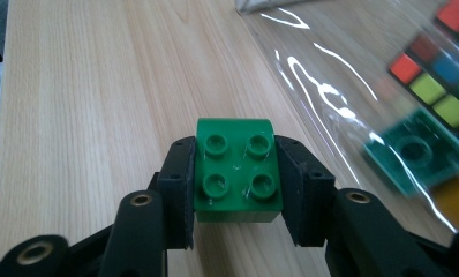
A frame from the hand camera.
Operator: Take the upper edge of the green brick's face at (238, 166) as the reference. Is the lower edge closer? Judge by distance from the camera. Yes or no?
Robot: Yes
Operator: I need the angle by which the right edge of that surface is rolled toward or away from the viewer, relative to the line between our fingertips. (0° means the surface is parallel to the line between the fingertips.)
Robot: 0°
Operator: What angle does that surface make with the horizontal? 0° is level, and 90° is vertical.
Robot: 2°
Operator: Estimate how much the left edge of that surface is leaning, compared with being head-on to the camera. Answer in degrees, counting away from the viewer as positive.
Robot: -6
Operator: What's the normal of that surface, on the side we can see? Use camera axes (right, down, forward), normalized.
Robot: x=0.07, y=-0.46, z=-0.88
